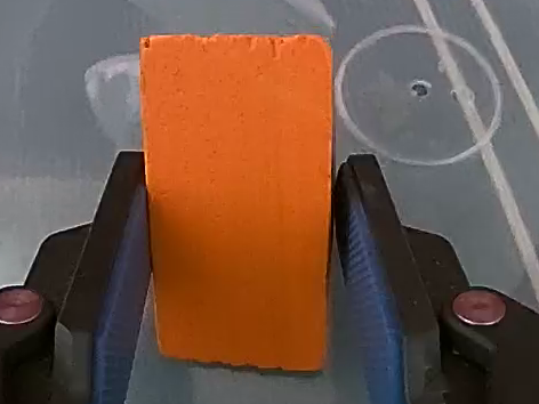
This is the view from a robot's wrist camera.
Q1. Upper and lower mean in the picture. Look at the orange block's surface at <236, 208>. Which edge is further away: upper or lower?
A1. Lower

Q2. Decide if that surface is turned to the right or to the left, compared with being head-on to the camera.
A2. Left

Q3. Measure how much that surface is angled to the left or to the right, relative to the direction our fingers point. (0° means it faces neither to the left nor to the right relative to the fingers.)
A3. 9 deg left

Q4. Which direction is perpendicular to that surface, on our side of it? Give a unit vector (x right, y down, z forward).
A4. x=-0.12, y=0.41, z=-0.91

